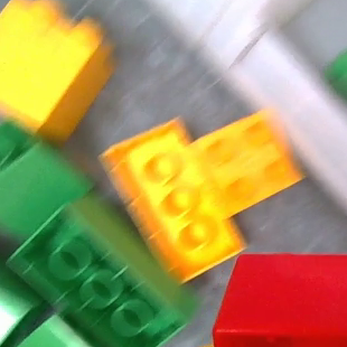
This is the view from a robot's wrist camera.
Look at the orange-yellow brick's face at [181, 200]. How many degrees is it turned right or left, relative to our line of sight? Left by 4°.
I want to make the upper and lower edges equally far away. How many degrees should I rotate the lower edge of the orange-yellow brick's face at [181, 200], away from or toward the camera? Turn it away from the camera by 2°.
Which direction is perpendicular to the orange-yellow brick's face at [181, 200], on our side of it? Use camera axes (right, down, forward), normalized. [-0.08, -0.10, -0.99]
